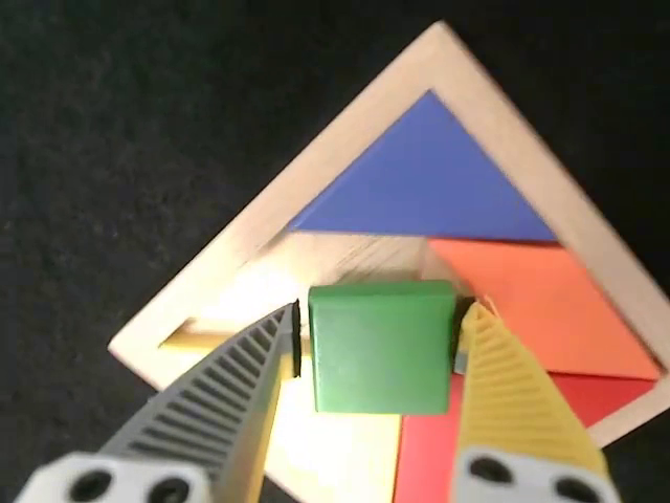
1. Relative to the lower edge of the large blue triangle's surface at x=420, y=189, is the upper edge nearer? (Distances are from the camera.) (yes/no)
Yes.
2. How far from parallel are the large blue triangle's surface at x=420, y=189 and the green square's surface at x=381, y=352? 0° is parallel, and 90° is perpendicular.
8 degrees.
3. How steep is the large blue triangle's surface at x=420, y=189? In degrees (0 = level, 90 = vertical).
6 degrees.
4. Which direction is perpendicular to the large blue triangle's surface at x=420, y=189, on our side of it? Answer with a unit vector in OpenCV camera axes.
x=-0.03, y=0.45, z=-0.89
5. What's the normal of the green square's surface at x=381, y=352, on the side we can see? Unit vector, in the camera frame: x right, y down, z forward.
x=0.05, y=0.34, z=-0.94
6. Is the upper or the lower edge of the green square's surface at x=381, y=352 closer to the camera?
Upper.
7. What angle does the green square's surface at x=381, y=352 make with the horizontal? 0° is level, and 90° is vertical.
3 degrees.
